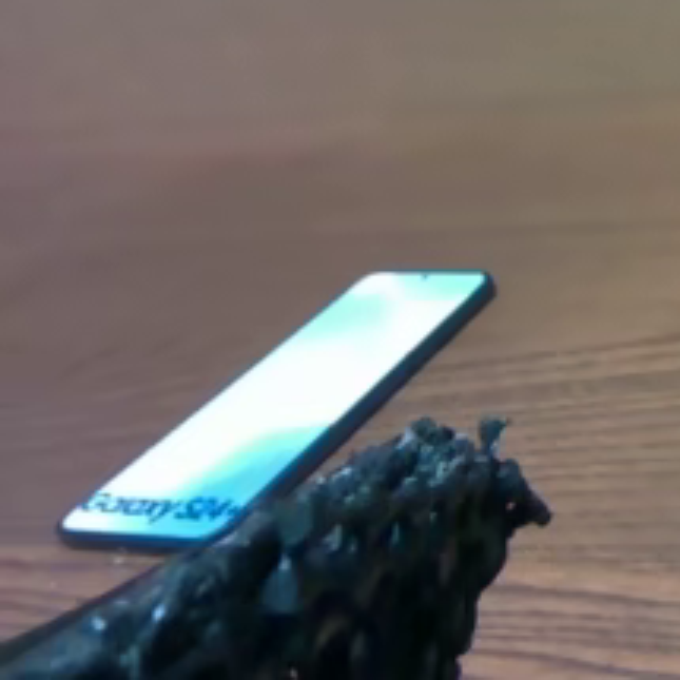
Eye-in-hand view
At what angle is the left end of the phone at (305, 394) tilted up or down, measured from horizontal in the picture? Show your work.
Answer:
Ends: left (91, 563); right (474, 260)
Result: Down by 38°
